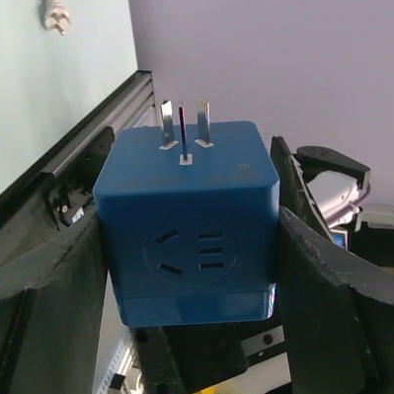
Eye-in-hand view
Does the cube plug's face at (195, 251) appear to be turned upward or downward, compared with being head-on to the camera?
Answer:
Downward
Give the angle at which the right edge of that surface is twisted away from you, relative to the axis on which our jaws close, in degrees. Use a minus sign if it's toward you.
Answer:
1
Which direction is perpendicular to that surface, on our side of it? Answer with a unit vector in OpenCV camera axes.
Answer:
(0.02, 0.51, -0.86)
